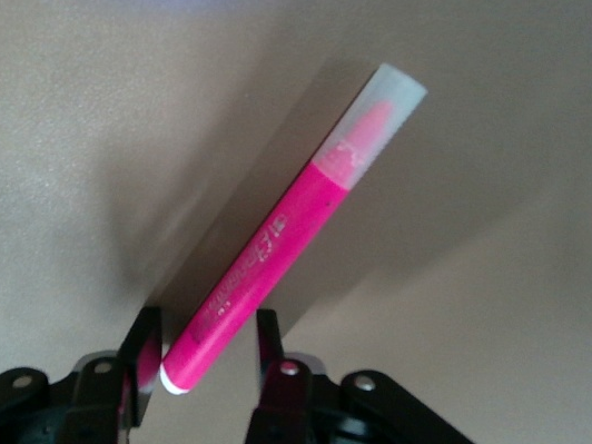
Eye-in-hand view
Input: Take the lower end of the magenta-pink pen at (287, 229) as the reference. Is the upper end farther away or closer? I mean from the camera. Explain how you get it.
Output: Ends: upper (403, 73); lower (167, 388)
Axis, lower to upper (right, down, forward): [0.59, -0.79, -0.18]
Result: closer
